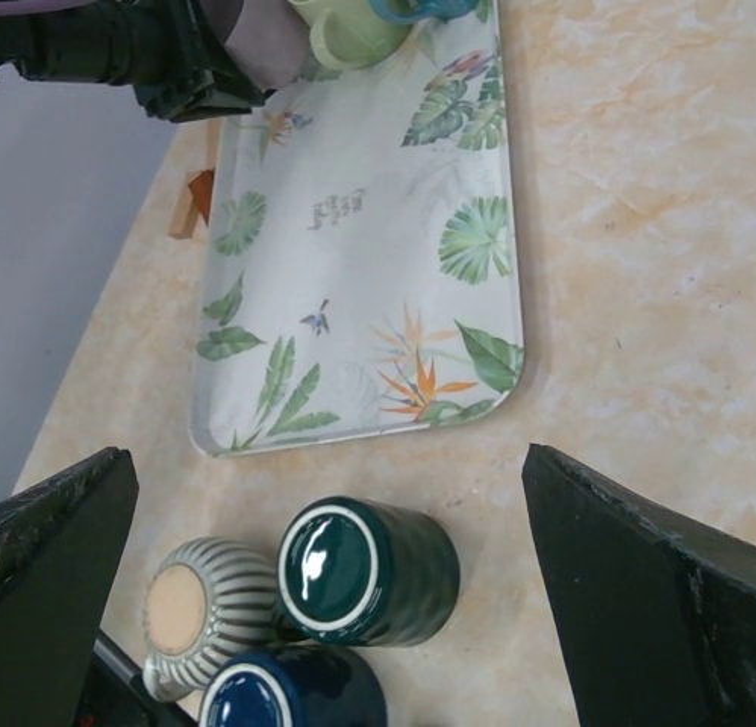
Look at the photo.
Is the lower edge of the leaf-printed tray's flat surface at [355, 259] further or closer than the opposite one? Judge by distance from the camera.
closer

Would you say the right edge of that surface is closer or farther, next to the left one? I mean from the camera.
closer

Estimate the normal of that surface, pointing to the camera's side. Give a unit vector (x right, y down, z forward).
(-0.51, -0.31, -0.80)

